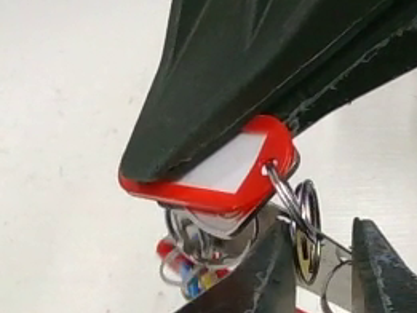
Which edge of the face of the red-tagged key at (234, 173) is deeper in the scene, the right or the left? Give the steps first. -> Normal (right, down, forward): [-0.51, -0.55, -0.66]
Result: Left.
